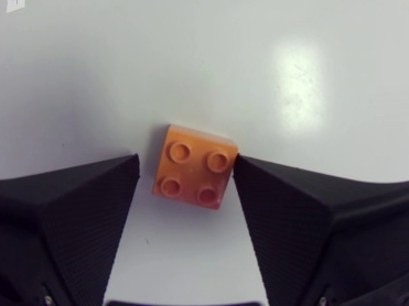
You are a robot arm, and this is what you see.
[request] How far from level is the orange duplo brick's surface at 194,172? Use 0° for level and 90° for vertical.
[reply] 5 degrees
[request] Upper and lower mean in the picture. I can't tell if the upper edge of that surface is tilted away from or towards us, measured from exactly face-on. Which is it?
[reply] towards
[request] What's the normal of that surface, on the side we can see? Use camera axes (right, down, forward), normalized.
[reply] (0.15, 0.23, -0.96)
